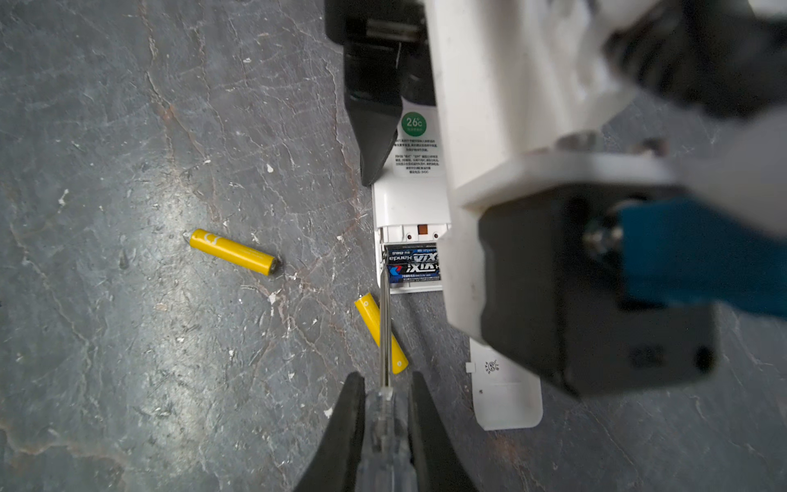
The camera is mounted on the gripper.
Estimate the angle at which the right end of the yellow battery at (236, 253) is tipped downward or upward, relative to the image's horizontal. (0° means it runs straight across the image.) 21° down.
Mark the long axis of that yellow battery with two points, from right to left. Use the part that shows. (275, 268) and (191, 236)
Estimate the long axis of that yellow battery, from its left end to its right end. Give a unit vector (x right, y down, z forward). (0.93, 0.34, 0.11)
